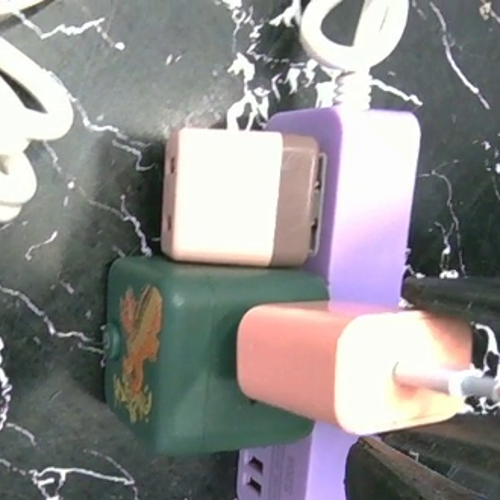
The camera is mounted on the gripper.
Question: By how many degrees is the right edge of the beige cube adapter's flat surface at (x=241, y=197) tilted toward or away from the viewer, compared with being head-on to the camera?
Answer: 18° away from the viewer

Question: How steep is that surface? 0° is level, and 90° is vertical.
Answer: 12°

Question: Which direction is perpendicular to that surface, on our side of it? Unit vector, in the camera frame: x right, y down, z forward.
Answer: x=0.32, y=0.06, z=-0.95

